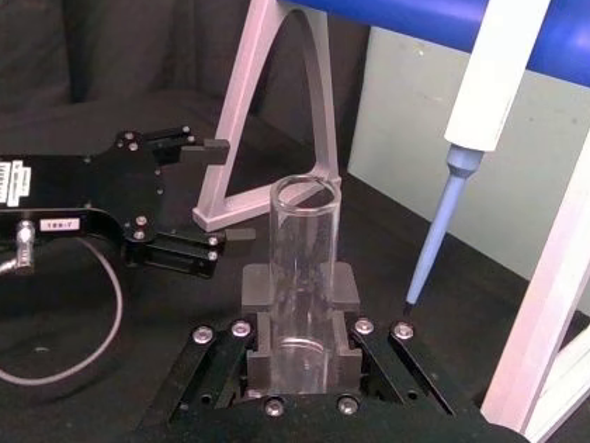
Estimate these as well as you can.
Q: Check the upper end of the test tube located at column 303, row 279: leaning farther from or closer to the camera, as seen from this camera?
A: closer to the camera
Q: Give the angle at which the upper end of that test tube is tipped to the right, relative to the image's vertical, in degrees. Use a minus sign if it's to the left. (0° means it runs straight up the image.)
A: 0
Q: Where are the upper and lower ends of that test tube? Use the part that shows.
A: column 302, row 176 and column 304, row 393
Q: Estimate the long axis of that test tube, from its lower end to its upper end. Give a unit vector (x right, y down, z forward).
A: [-0.01, -0.89, -0.46]
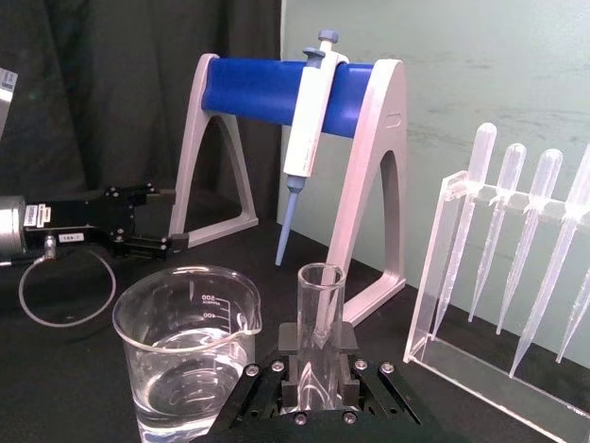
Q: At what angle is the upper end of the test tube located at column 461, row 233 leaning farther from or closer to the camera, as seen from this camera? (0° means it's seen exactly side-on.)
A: closer to the camera by 25°
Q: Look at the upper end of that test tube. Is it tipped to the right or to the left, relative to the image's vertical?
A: to the right
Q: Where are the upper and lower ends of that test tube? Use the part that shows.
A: column 490, row 123 and column 433, row 339
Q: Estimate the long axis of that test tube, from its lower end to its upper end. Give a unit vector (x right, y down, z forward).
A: [0.05, -0.90, -0.42]
